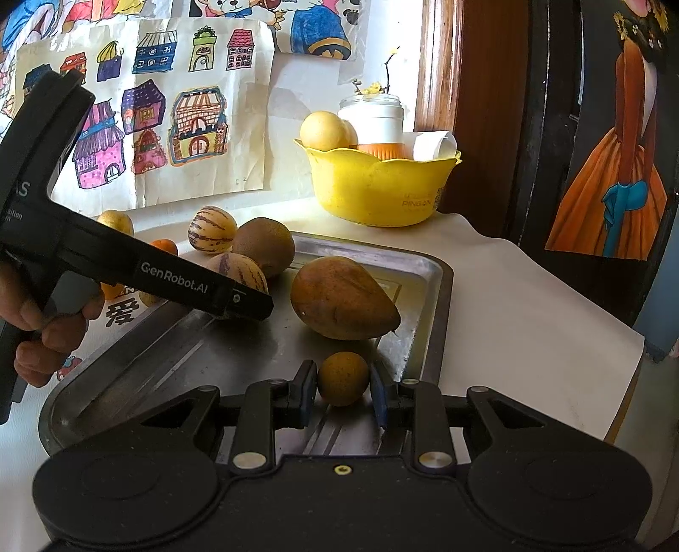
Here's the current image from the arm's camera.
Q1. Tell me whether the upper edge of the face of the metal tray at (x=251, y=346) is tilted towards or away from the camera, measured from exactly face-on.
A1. away from the camera

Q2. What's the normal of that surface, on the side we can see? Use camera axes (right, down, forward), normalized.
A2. (0.03, -0.87, -0.49)

